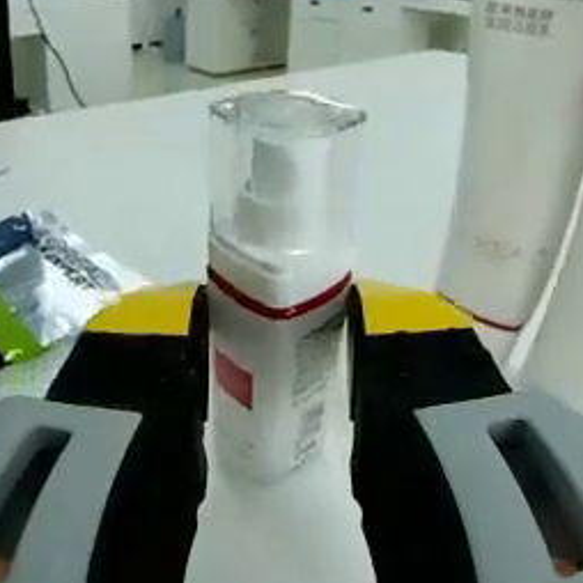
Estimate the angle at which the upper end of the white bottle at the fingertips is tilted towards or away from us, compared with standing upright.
4 degrees away
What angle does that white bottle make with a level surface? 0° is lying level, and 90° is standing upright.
86 degrees
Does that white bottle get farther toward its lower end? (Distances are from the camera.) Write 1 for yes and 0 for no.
1
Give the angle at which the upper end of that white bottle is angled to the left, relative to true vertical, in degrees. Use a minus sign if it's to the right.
-1
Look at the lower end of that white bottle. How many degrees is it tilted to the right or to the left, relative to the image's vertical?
4 degrees left
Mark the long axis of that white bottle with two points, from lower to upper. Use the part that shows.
<264, 481> and <292, 92>
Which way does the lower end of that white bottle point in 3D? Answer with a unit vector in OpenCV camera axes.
(-0.07, 0.84, 0.54)
